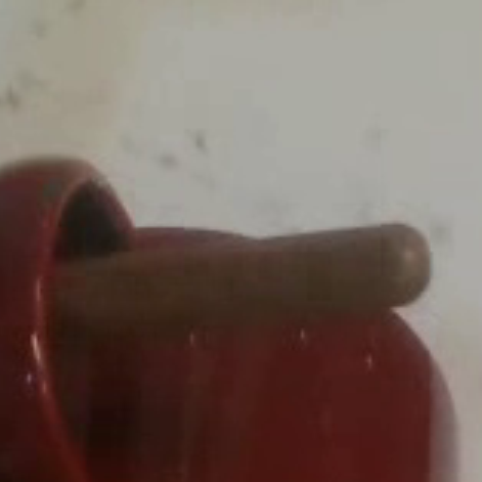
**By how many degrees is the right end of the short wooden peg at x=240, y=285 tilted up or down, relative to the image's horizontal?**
Up by 6°.

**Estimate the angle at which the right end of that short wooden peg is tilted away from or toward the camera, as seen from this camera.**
Toward the camera by 20°.

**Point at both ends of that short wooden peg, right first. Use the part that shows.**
x=429, y=265 and x=53, y=304

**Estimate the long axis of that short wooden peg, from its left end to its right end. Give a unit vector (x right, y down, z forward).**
(0.93, -0.10, -0.34)

